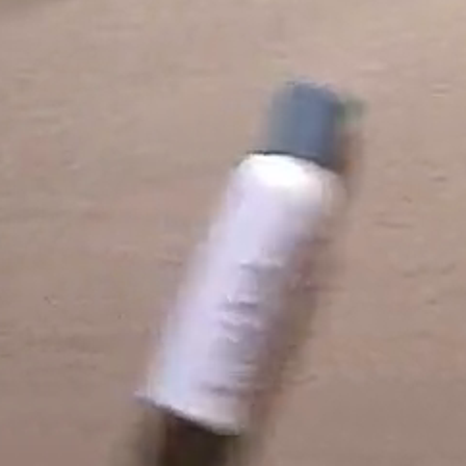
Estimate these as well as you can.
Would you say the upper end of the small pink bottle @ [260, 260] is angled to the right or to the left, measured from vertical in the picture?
right
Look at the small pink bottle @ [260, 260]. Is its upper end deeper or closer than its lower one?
deeper
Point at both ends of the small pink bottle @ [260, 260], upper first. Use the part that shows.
[329, 90] and [189, 428]
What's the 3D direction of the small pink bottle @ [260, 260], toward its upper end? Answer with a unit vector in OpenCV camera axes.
[0.38, -0.91, 0.16]
